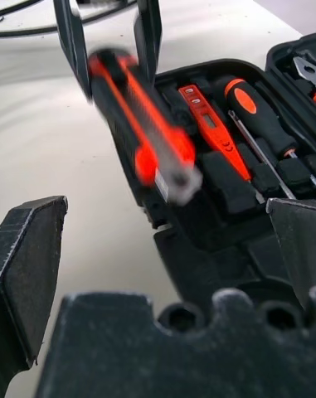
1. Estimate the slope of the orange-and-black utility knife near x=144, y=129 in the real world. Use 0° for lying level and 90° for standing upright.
3 degrees
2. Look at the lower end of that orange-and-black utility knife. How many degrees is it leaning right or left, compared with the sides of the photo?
Right by 31 degrees
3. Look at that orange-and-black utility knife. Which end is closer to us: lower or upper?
Lower
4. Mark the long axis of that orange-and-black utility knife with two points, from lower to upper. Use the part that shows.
x=188, y=201 and x=97, y=51
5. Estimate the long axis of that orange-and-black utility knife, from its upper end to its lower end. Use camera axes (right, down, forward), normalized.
(0.40, 0.73, -0.56)
